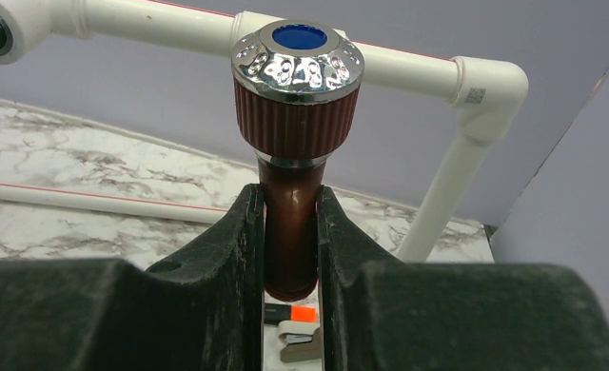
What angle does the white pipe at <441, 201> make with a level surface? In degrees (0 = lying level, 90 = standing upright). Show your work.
Ends: lower <407, 263>; upper <476, 138>
Axis, upper to lower (right, down, forward): [-0.18, 0.73, 0.67]
Up: [0.19, -0.73, -0.65]
Result: 89°
